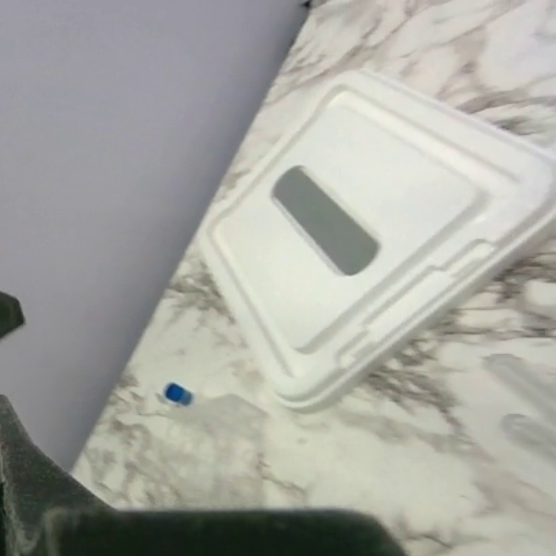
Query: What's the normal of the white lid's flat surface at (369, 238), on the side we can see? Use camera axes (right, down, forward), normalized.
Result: (-0.66, -0.48, -0.58)
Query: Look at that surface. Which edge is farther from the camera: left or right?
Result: Left.
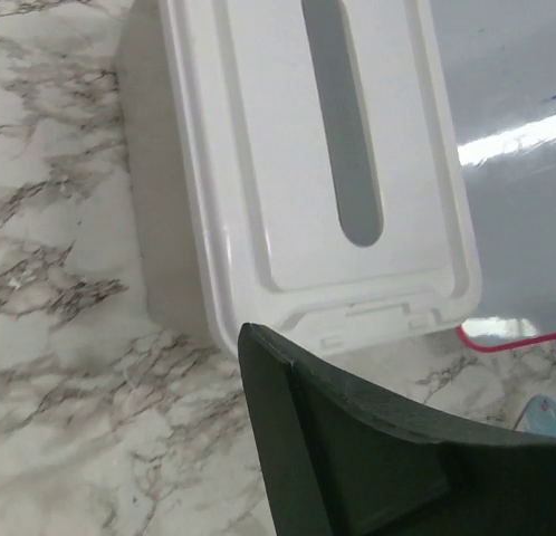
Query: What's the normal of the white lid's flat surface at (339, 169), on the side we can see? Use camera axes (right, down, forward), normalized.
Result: (0.61, -0.11, -0.78)
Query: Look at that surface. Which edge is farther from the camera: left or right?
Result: Right.
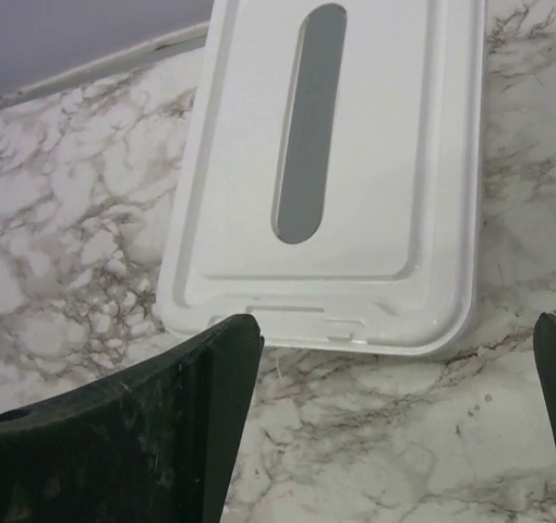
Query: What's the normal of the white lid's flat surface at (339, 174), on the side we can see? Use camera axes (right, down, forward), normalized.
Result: (-0.58, -0.23, -0.78)
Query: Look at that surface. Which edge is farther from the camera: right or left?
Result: Left.
